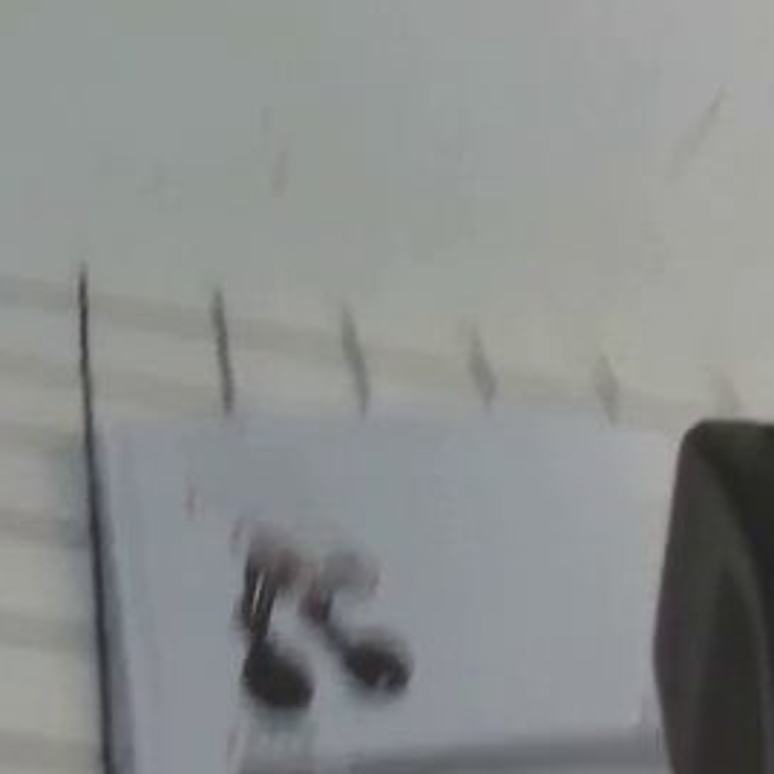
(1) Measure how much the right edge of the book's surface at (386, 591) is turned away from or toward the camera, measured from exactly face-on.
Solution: away from the camera by 6 degrees
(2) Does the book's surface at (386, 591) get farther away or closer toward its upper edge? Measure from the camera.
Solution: farther away
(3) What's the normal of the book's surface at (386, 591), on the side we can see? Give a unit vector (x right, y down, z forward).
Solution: (0.07, -0.82, -0.57)
